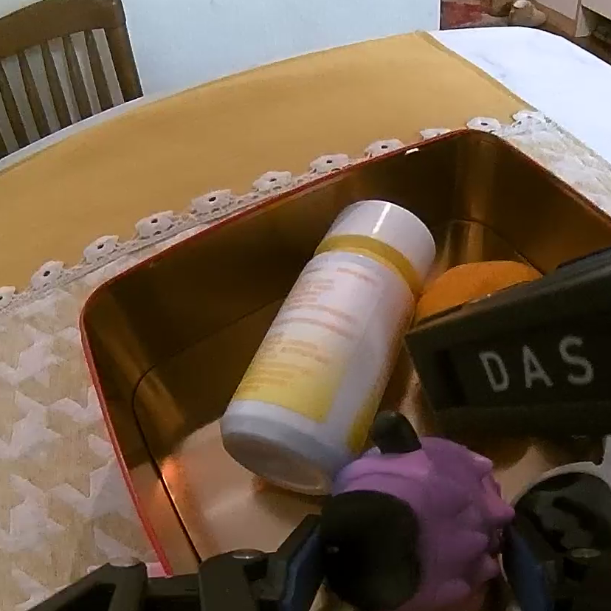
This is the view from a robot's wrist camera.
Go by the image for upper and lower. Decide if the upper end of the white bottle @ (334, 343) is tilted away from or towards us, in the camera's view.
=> Away
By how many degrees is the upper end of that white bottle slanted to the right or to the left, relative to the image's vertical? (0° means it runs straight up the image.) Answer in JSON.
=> {"direction": "right", "degrees": 22}
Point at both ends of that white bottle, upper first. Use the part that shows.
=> (394, 204) and (278, 485)
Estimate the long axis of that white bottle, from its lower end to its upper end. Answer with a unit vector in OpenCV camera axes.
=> x=0.35, y=-0.74, z=0.57
